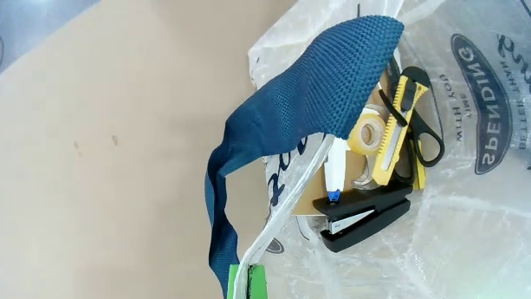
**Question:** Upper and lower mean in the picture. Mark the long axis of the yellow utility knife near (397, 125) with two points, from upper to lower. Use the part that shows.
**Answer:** (415, 66) and (377, 183)

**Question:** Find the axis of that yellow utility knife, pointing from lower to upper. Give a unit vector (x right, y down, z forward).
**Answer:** x=0.31, y=-0.95, z=-0.07

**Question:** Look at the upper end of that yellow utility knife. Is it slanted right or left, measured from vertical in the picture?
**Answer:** right

